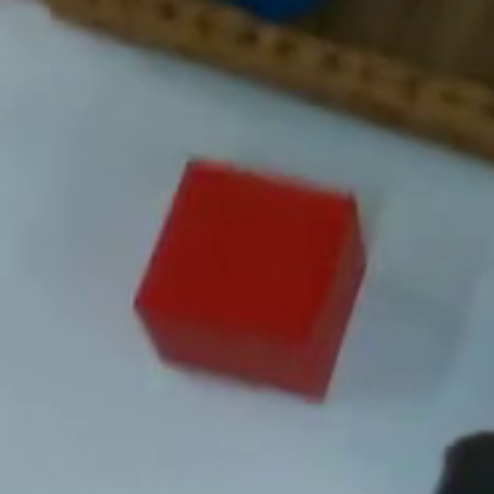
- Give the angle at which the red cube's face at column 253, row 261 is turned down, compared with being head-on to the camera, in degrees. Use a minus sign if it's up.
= -23
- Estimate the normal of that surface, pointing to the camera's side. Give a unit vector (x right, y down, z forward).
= [-0.11, -0.40, -0.91]
